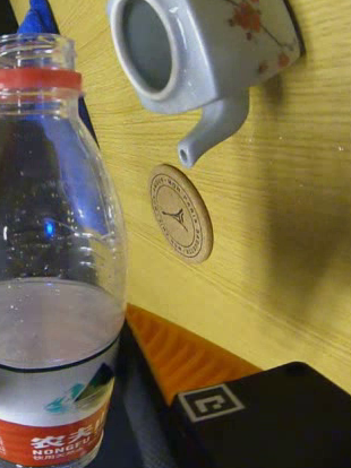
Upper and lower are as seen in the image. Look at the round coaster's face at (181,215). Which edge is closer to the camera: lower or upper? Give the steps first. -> Normal (right, down, forward): [-0.84, 0.39, -0.37]
Result: upper
